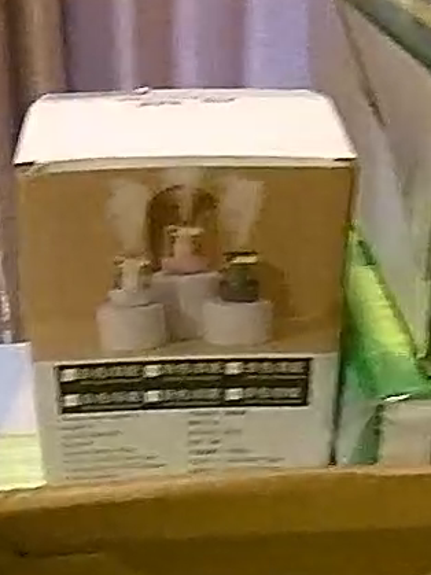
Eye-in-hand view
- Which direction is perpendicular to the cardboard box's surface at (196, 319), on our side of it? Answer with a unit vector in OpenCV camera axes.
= (0.05, 0.38, -0.92)
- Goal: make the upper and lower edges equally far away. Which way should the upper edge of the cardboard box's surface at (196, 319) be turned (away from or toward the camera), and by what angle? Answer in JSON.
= {"turn": "away", "degrees": 24}
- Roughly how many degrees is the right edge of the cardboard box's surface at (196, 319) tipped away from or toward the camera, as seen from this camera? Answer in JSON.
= {"direction": "away", "degrees": 2}
